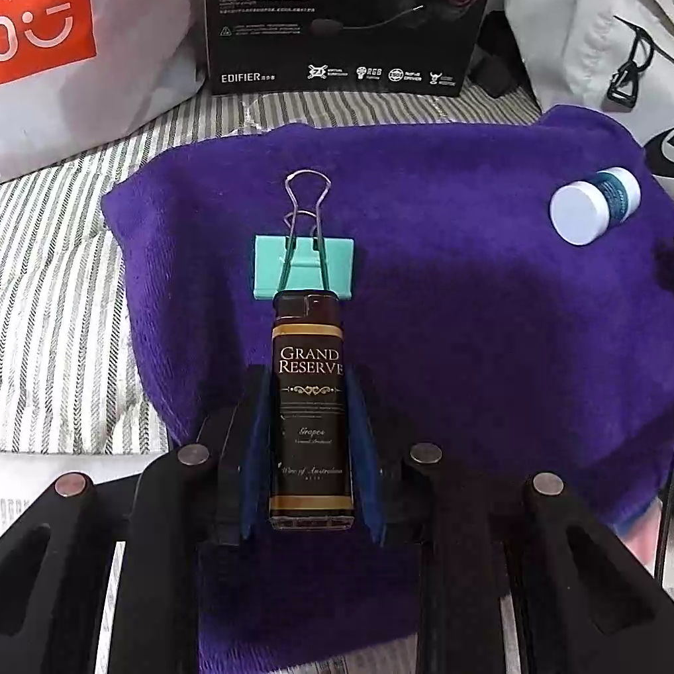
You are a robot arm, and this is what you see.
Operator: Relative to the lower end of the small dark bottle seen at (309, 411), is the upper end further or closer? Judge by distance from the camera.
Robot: Further
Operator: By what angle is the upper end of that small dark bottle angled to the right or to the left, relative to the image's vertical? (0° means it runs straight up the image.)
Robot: To the left by 1°
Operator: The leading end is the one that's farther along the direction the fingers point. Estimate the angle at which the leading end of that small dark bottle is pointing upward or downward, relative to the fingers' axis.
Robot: Upward by 37°
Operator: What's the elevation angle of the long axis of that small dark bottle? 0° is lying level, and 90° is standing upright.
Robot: 1°
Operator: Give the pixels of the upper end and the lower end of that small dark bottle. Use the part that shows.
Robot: (308, 290) and (311, 530)
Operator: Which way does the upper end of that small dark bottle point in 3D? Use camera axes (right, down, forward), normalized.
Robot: (-0.05, -0.88, 0.47)
